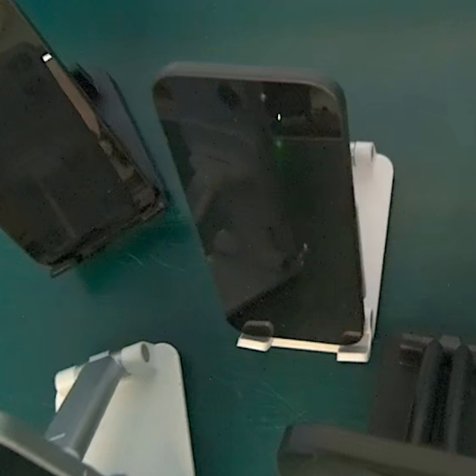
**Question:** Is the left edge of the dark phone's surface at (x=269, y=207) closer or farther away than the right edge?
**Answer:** Farther away

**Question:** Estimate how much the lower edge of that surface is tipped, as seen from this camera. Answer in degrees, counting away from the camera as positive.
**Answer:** 45

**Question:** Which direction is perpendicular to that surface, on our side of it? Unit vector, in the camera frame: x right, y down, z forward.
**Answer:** x=-0.28, y=0.72, z=-0.63

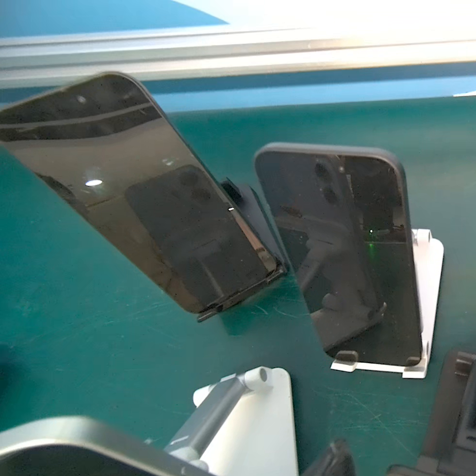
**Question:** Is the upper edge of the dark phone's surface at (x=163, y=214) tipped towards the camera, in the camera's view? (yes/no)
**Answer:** Yes

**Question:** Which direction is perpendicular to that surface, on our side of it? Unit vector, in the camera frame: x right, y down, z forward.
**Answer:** x=0.08, y=0.36, z=-0.93

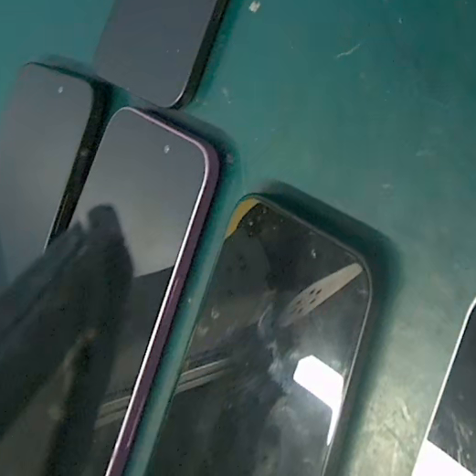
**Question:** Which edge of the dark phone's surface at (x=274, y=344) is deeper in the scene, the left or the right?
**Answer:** Left

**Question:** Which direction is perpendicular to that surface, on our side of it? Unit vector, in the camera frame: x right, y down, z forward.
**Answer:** x=-0.63, y=-0.01, z=-0.77

